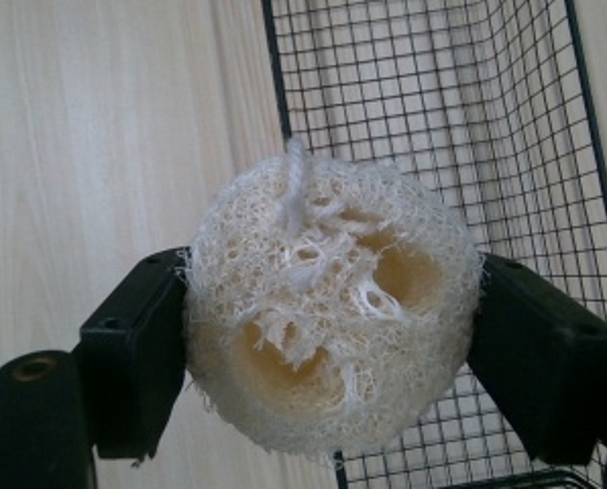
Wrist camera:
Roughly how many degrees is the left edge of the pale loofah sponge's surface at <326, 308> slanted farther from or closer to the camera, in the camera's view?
6° closer to the camera
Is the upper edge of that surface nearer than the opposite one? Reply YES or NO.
YES
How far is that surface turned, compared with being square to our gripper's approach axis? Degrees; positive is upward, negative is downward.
8
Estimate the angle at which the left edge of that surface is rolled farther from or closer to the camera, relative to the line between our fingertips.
0°
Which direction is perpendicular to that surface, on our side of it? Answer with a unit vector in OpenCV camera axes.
(0.06, 0.18, -0.98)
